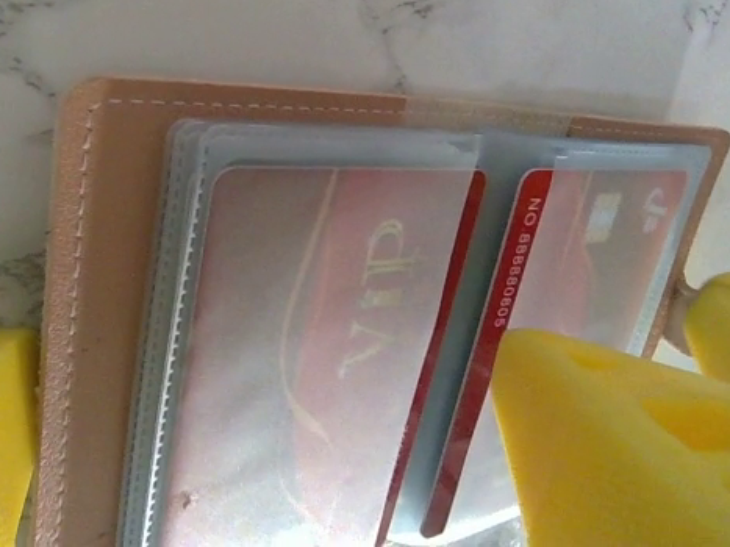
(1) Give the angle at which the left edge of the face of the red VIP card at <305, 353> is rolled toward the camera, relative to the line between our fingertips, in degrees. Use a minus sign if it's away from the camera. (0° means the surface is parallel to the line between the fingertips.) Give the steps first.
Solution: Normal (right, down, forward): [0.58, 0.43, -0.69]
Line between the fingertips: [0.99, 0.00, 0.14]
Result: 28
